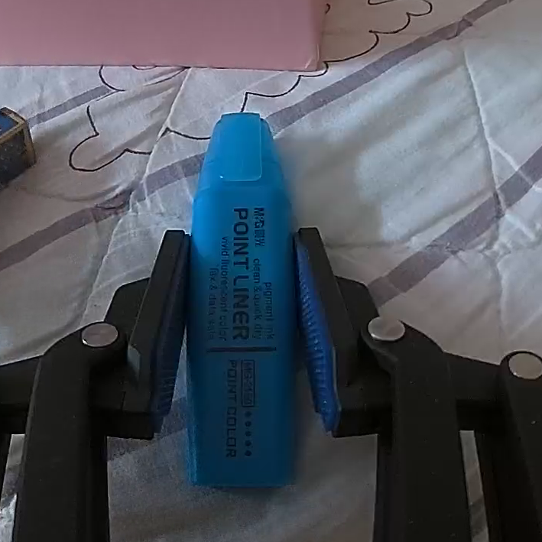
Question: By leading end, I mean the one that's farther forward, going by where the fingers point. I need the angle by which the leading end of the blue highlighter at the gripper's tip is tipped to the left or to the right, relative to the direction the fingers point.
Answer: left by 1 deg

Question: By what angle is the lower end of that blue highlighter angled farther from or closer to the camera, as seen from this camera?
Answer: closer by 21 deg

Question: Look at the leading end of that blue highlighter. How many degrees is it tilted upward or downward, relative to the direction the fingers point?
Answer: up by 36 deg

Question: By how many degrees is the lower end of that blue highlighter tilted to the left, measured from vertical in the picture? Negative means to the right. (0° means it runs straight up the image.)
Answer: -1

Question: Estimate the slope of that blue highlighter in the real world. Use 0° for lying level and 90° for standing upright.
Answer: 6 deg

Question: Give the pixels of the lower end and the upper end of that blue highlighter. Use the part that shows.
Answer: [244, 487] and [239, 113]

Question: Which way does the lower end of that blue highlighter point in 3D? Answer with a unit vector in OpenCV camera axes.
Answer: (0.04, 0.93, -0.37)

